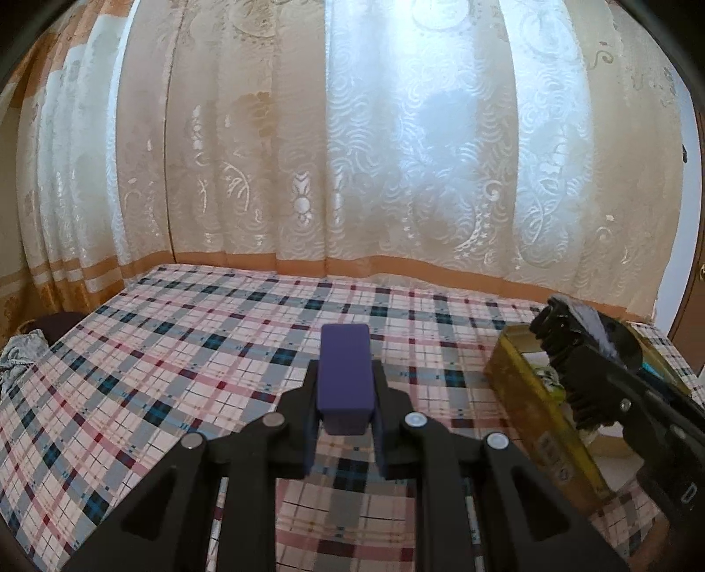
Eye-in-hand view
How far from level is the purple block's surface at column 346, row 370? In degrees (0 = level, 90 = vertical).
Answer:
19 degrees
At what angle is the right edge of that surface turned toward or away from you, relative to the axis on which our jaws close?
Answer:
away by 1 degree
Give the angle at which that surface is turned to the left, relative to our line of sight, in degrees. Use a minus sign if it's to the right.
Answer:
-2
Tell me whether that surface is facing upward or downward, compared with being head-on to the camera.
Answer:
up
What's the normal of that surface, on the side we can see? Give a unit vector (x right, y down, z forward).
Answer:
[0.04, -0.71, -0.71]
